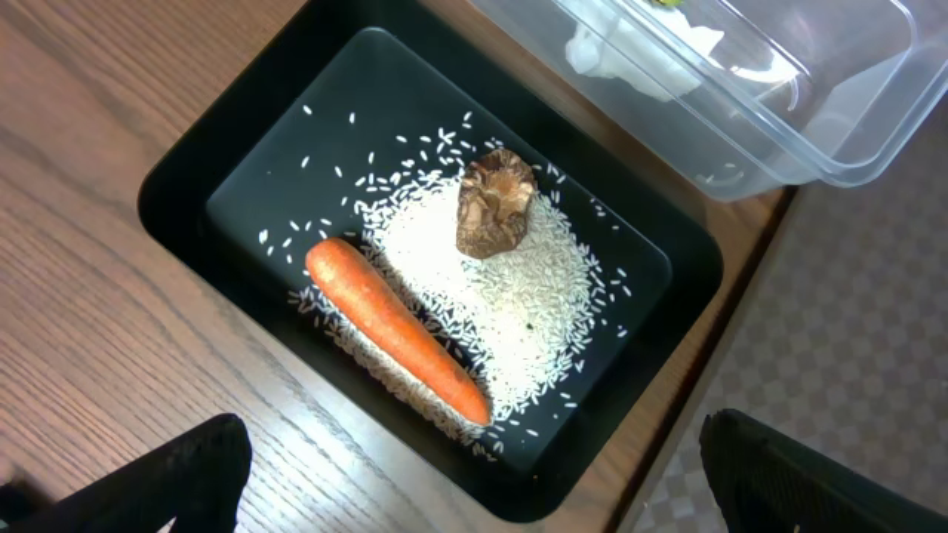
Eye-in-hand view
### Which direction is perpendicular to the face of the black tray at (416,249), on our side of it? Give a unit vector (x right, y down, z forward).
x=0.04, y=-0.09, z=-1.00

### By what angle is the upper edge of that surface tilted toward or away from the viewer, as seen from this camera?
7 deg away from the viewer.

